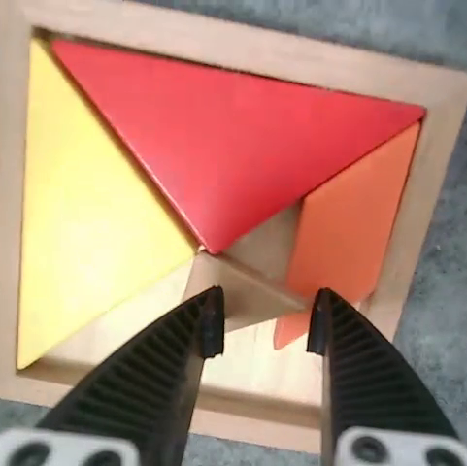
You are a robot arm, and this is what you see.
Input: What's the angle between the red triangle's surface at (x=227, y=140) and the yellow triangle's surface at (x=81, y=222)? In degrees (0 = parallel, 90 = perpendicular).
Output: 2 degrees
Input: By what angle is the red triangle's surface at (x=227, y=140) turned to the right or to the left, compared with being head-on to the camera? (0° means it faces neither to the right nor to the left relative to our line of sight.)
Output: 6 degrees left
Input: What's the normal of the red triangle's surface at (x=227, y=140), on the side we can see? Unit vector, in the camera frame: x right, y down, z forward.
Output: (-0.09, 0.26, -0.96)
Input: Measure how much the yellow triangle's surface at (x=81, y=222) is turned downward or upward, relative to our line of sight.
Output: 15 degrees down
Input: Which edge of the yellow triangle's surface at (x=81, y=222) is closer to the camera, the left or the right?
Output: right
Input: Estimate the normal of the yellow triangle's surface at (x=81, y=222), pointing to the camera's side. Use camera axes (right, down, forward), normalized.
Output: (-0.11, 0.26, -0.96)
